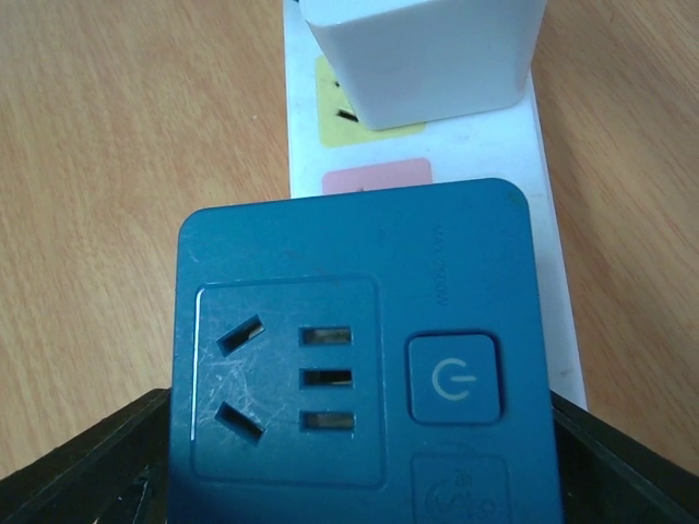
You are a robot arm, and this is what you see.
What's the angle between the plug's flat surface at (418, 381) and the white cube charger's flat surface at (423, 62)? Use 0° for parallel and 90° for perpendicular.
87 degrees
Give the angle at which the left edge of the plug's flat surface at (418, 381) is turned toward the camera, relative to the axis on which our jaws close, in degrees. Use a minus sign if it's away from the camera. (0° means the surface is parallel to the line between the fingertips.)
-10
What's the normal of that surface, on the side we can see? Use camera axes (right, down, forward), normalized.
[-0.18, -0.19, -0.97]
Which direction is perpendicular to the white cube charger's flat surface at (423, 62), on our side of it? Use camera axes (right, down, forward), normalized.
[0.05, 0.99, -0.15]
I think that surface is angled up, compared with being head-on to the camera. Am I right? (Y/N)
N
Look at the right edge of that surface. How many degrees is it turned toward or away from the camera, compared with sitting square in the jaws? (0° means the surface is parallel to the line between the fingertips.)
3 degrees away
